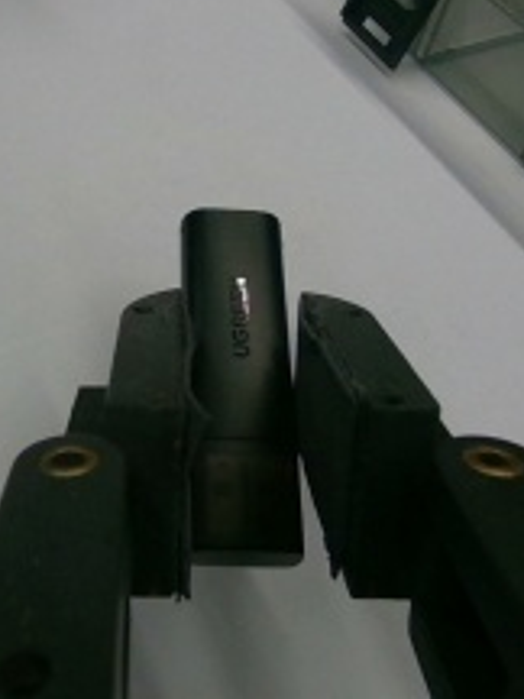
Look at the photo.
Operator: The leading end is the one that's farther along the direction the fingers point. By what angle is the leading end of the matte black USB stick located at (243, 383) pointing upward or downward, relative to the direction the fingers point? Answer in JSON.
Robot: {"direction": "up", "degrees": 44}
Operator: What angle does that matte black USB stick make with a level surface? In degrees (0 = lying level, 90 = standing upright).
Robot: 8 deg
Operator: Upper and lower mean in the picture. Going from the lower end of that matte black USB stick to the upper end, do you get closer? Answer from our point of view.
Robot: no
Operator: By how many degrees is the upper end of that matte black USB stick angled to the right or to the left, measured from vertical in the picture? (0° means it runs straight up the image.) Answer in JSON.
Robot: {"direction": "left", "degrees": 5}
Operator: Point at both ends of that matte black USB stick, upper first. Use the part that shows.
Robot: (229, 209) and (258, 565)
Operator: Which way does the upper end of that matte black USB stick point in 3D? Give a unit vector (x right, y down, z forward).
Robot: [-0.09, -0.91, 0.41]
